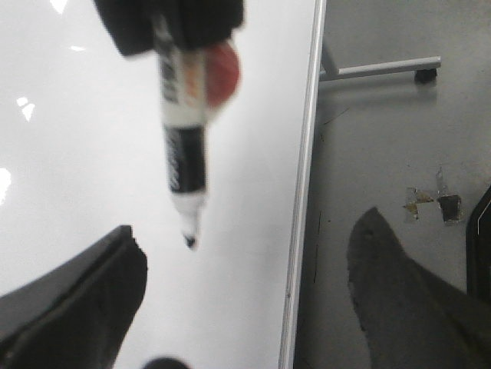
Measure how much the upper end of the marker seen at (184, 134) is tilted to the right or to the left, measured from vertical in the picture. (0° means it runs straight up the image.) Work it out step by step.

Ends: upper (177, 14); lower (191, 247)
Result: Left by 3°.

